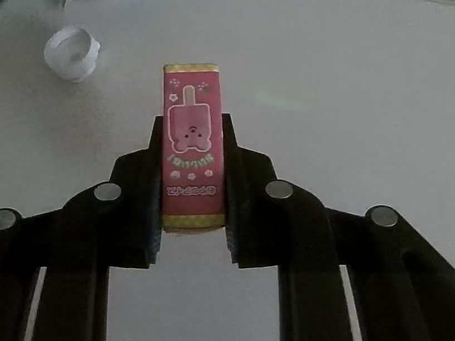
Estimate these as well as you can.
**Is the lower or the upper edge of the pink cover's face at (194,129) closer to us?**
the lower edge

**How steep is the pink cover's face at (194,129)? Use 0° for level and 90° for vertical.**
15 degrees

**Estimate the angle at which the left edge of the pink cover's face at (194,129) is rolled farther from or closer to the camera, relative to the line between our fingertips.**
closer to the camera by 6 degrees

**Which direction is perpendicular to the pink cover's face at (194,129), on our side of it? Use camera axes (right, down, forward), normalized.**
[0.21, -0.22, -0.95]

